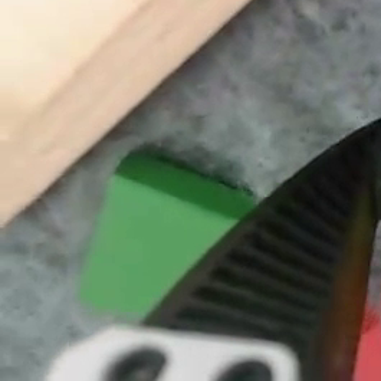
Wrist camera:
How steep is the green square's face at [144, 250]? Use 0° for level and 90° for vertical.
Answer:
3 degrees
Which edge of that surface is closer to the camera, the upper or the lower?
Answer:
Upper
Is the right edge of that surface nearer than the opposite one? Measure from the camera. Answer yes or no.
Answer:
Yes
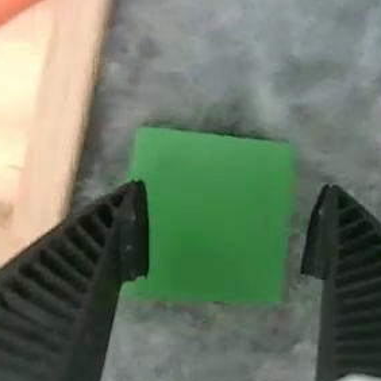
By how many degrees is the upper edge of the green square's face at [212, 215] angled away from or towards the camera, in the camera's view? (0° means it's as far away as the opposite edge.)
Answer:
9 degrees towards
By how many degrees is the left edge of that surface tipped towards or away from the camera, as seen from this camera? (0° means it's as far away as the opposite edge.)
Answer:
7 degrees towards
